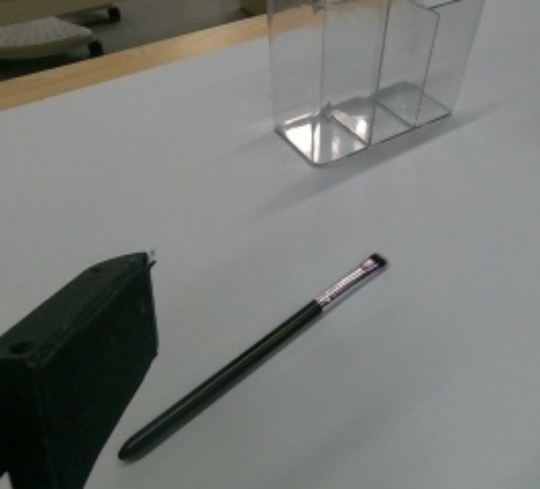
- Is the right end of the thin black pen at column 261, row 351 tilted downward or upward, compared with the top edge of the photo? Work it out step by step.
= Ends: right column 382, row 257; left column 120, row 460
Result: up
